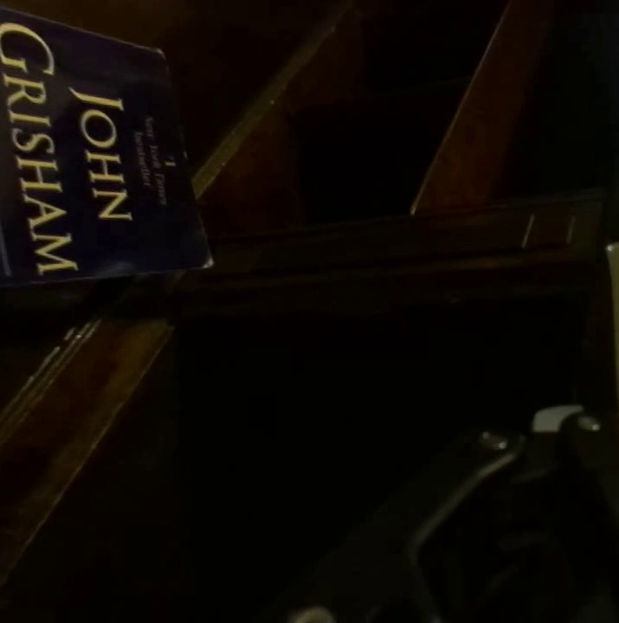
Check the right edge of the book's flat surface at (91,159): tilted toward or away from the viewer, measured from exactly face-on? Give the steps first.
Normal (right, down, forward): (0.77, -0.07, -0.63)
Result: Away.
